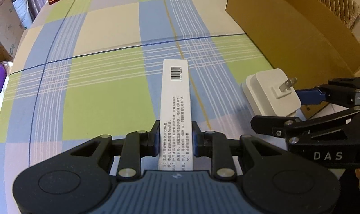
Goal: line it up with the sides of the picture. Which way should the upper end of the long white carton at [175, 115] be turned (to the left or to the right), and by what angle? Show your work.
Ends: upper [174, 59]; lower [175, 170]
Result: 0°
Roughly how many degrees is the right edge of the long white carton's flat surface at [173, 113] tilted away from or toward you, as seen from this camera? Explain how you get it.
Normal (right, down, forward): (0.03, -0.48, -0.88)
Result: 0°
